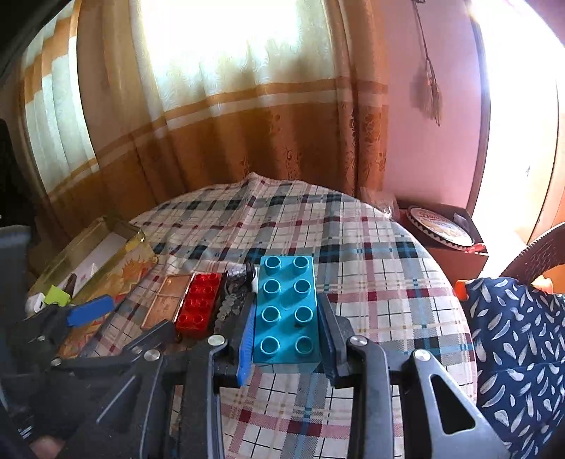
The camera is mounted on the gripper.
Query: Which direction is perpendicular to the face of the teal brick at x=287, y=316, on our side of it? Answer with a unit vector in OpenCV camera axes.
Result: [-0.05, -0.68, -0.73]
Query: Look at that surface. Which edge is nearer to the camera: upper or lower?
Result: Lower.
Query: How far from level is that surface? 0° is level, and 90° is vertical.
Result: 15°.
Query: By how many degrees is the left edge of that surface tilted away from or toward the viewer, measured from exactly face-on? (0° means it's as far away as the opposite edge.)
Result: 2° away.
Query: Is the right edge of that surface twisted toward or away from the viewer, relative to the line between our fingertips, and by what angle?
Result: 2° toward.
